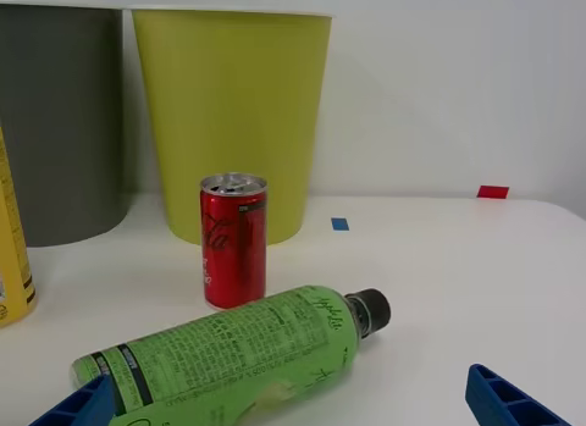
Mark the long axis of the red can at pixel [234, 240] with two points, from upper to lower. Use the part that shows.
[232, 173] and [235, 308]
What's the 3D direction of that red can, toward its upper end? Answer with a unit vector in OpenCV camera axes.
[0.03, -0.92, -0.38]
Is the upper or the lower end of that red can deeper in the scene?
Lower.
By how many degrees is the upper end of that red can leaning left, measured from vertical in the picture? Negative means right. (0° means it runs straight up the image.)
1
